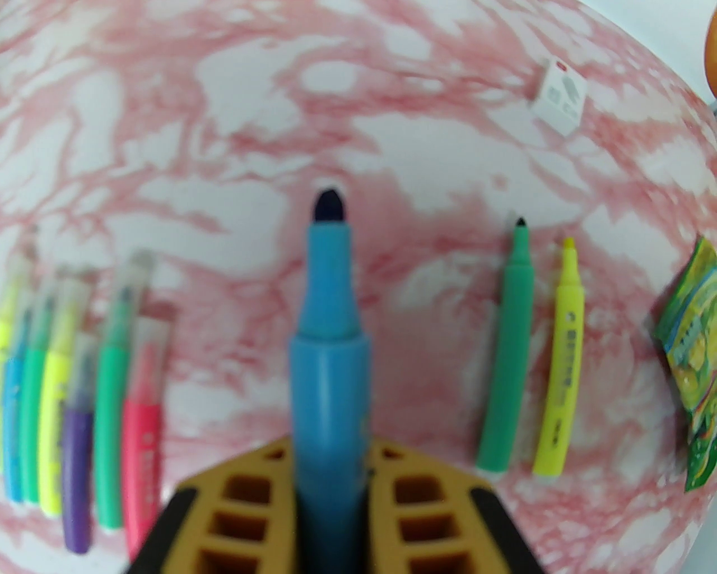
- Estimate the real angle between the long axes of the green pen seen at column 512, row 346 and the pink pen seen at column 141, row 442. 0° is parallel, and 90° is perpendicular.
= 3 degrees.
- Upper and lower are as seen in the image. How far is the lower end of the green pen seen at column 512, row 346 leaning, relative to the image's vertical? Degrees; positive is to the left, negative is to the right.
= 6
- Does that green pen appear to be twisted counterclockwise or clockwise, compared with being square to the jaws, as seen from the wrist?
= CW.
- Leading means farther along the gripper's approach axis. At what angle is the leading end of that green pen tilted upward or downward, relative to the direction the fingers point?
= 51 degrees up.
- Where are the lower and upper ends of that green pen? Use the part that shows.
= column 490, row 471 and column 519, row 217
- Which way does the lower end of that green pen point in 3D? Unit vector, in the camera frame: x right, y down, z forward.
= [-0.14, 0.97, -0.18]
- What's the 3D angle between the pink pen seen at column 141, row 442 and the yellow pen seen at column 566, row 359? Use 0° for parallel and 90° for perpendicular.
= 2 degrees.
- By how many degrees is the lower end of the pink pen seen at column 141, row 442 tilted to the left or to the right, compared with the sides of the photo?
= 3 degrees left.
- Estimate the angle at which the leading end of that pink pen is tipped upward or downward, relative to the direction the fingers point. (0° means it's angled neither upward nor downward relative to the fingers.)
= 48 degrees up.
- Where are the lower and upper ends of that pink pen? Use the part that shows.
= column 143, row 560 and column 154, row 319
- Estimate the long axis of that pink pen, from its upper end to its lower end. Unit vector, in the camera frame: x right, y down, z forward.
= [-0.11, 0.97, -0.22]
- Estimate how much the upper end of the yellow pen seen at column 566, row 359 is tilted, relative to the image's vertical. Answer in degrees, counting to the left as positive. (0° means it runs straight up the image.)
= -6
